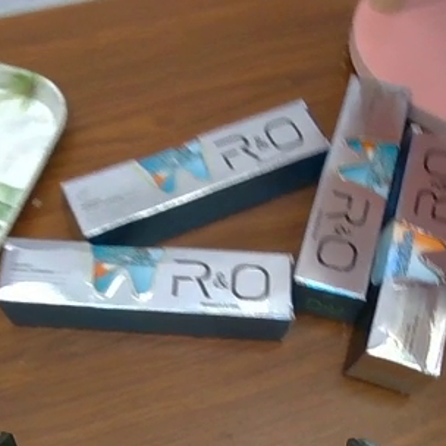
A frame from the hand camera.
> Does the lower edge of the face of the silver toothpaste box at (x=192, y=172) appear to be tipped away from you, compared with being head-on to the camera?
no
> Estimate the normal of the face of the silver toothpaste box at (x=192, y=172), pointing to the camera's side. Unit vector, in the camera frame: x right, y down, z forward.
(0.03, -0.57, -0.82)
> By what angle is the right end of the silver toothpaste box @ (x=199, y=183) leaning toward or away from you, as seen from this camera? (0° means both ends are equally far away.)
16 deg away from me
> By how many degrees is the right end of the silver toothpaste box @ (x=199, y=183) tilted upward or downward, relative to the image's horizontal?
19 deg upward
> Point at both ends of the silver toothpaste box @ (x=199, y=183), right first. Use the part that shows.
(x=326, y=138) and (x=76, y=227)
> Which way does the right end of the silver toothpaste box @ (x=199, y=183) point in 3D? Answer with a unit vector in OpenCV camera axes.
(0.90, -0.33, 0.28)
